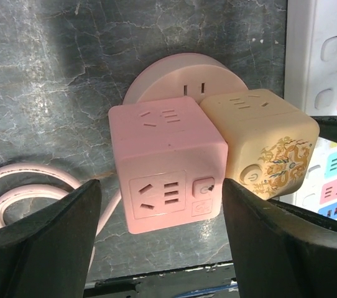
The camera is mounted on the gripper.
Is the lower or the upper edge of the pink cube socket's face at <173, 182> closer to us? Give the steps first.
Normal (right, down, forward): [0.28, 0.47, -0.83]
Result: Upper

